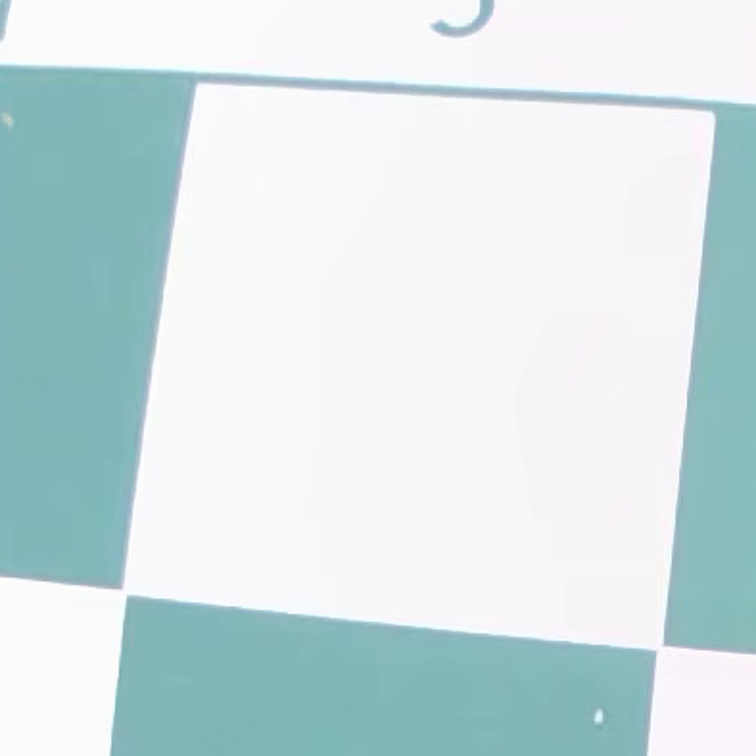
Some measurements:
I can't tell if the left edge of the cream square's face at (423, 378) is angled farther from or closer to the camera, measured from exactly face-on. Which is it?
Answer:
farther
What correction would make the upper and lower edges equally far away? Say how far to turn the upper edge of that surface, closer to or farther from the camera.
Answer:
turn it 12 deg closer to the camera
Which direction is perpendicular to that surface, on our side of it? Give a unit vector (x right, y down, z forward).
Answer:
(-0.18, -0.20, -0.96)
